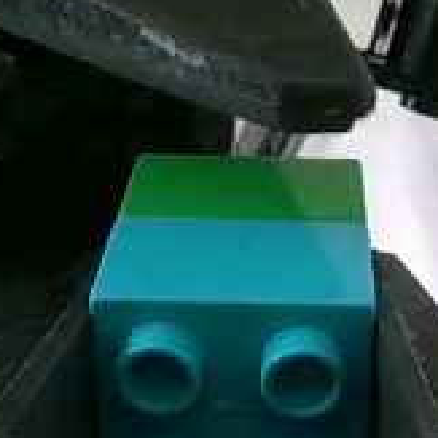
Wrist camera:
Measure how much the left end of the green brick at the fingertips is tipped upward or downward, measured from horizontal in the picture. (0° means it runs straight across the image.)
Up by 1°.

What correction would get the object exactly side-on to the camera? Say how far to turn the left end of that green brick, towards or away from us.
Turn it towards us by 4°.

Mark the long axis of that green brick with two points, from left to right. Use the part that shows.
(x=123, y=186) and (x=364, y=192)

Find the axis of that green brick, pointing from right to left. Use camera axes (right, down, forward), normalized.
[-1.00, -0.03, 0.09]

